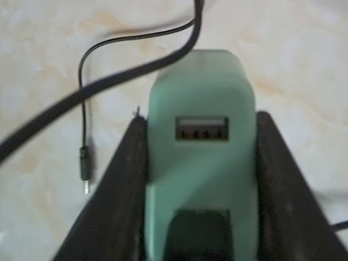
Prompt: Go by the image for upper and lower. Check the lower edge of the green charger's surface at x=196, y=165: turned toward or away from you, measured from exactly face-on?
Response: away from me

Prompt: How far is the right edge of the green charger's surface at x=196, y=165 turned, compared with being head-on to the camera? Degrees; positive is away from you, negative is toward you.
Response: -2

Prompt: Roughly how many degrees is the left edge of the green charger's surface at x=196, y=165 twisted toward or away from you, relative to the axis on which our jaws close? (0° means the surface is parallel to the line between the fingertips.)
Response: away from me by 1 degree

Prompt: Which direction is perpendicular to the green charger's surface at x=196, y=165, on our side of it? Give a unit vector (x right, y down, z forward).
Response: [-0.10, 0.33, -0.94]

